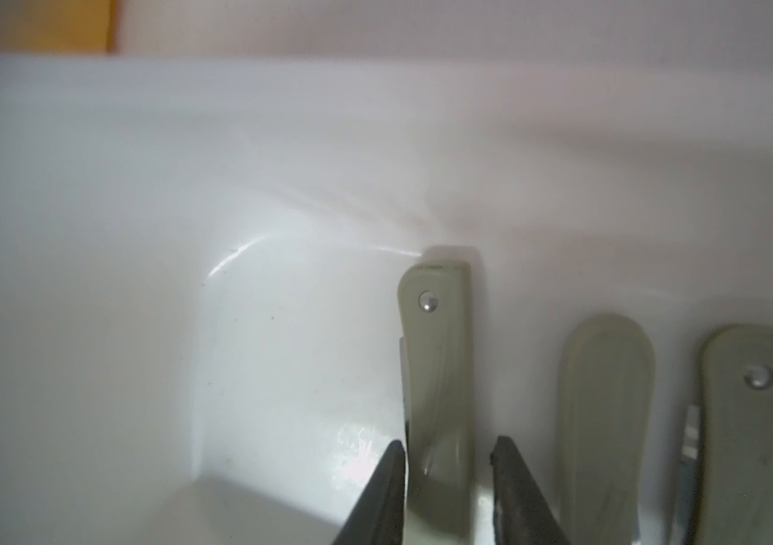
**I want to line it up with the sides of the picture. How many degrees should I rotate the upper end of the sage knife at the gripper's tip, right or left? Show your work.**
Ends: upper (x=437, y=261); lower (x=441, y=542)
Result: Turn it 1 degree right

